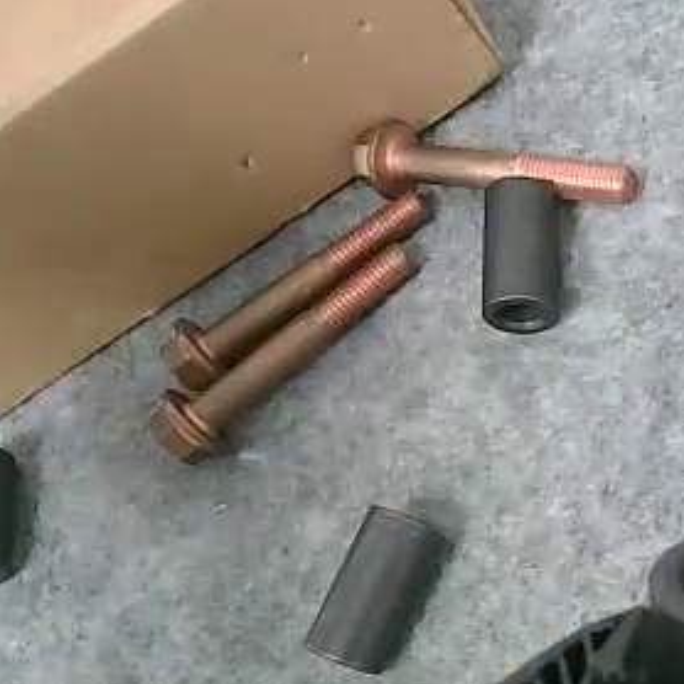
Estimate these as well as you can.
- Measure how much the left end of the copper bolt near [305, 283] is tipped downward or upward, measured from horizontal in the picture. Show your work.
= Ends: left [176, 377]; right [427, 195]
Result: 36 degrees down.
